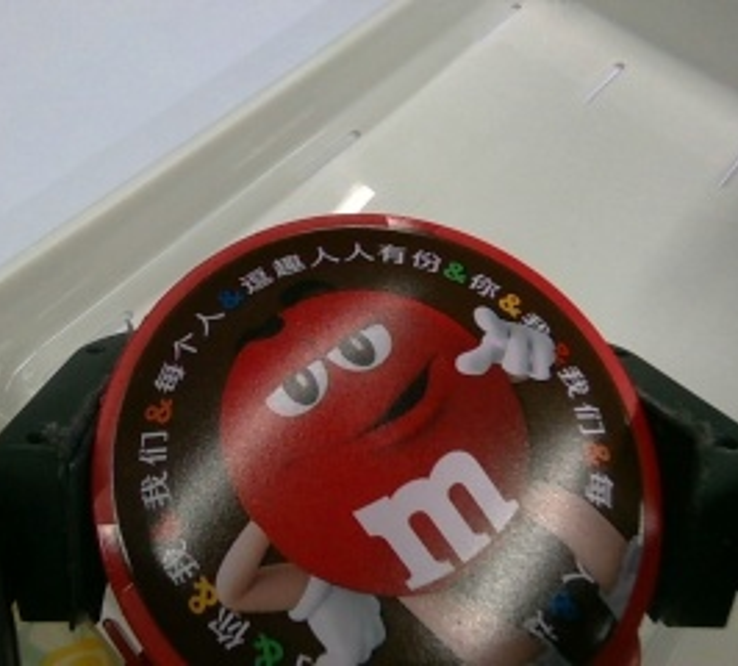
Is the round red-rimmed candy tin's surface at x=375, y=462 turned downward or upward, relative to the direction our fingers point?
up
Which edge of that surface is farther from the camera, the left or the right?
right
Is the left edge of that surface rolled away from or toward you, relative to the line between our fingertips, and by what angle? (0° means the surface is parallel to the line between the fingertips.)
2° toward
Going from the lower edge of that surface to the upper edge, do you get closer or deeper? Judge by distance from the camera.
deeper
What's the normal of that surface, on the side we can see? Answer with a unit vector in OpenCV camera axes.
x=0.16, y=-0.36, z=-0.92
